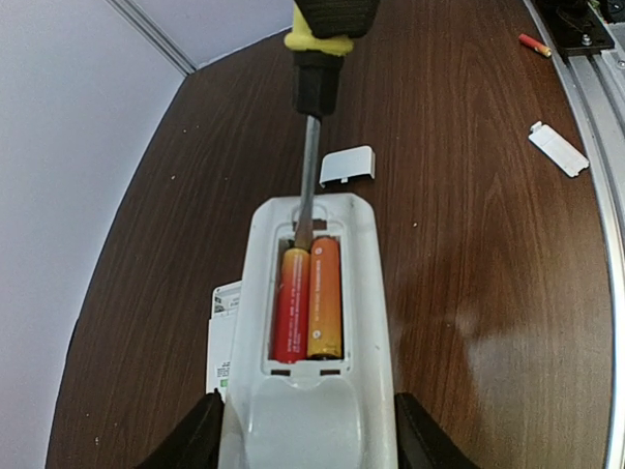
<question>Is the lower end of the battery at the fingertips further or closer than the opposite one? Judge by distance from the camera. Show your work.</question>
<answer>Ends: lower (325, 358); upper (325, 237)
Axis, upper to lower (right, down, forward): x=-0.02, y=0.76, z=-0.65
Result: Closer.</answer>
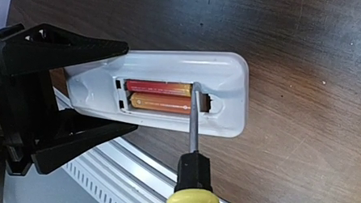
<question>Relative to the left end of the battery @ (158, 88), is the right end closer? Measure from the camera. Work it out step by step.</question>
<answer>Ends: right (191, 90); left (126, 85)
Axis, left to right (right, down, forward): x=0.92, y=0.09, z=-0.38
Result: Yes.</answer>
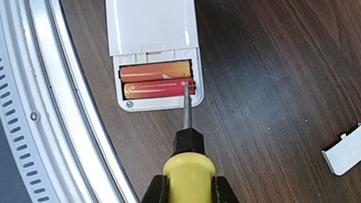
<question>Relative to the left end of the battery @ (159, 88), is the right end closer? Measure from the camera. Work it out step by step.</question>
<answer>Ends: right (194, 84); left (123, 92)
Axis, left to right (right, down, forward): x=0.99, y=-0.12, z=-0.08
Result: Yes.</answer>
